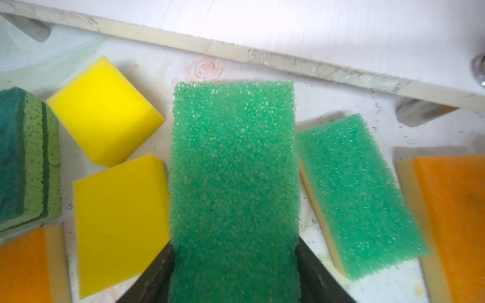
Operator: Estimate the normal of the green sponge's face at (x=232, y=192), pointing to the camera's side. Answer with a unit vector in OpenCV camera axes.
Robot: x=0.08, y=-0.21, z=-0.97
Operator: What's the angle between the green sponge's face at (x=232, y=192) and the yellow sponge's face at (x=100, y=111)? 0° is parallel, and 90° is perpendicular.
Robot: 5 degrees
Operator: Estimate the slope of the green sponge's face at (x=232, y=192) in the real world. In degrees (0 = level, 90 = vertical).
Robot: 3 degrees
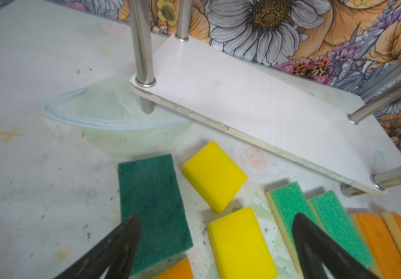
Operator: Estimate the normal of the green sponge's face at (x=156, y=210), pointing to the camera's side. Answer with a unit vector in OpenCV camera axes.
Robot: x=0.23, y=-0.52, z=-0.82
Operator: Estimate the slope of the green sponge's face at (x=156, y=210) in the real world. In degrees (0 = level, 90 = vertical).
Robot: 1 degree
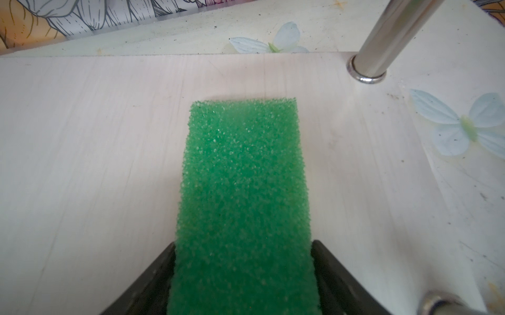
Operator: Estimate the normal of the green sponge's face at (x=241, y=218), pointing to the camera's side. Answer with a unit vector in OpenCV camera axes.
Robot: x=0.00, y=-0.35, z=-0.93
